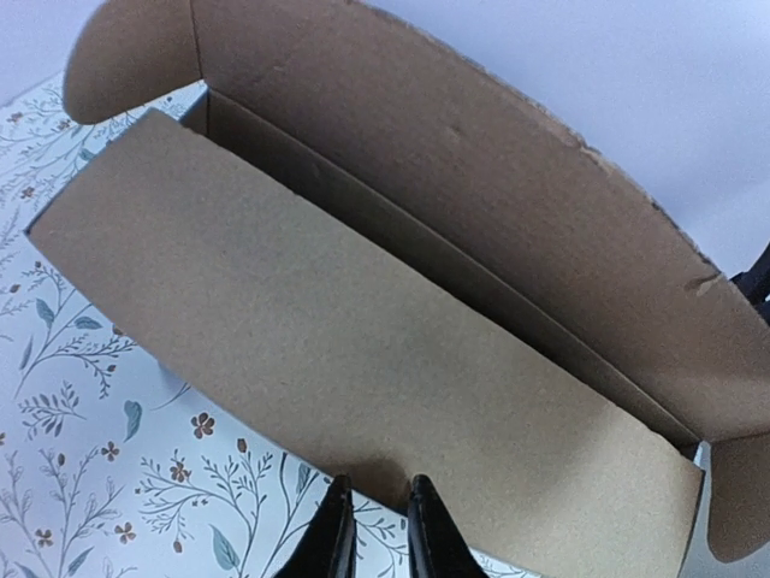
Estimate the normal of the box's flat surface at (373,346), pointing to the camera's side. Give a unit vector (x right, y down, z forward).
[0.25, -0.32, -0.91]
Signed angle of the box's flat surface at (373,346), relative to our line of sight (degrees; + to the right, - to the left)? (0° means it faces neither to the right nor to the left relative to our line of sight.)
13
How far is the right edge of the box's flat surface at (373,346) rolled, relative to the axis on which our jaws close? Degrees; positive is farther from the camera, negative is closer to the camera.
14
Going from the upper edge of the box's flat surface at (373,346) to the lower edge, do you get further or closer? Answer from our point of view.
closer
